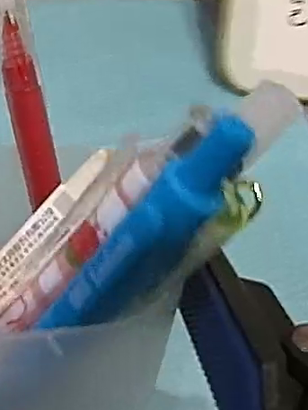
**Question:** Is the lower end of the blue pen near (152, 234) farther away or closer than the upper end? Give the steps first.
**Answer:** Ends: lower (51, 341); upper (245, 122)
Axis, upper to lower (right, down, forward): [-0.58, 0.69, 0.42]
Result: Farther away

